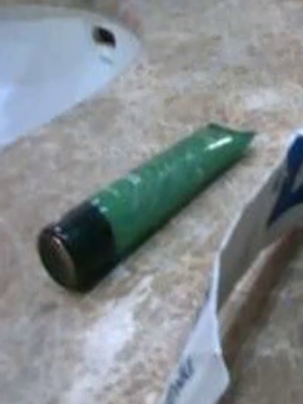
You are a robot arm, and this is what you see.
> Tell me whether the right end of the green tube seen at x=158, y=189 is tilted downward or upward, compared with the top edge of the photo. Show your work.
Ends: right x=247, y=122; left x=47, y=271
Result: Upward
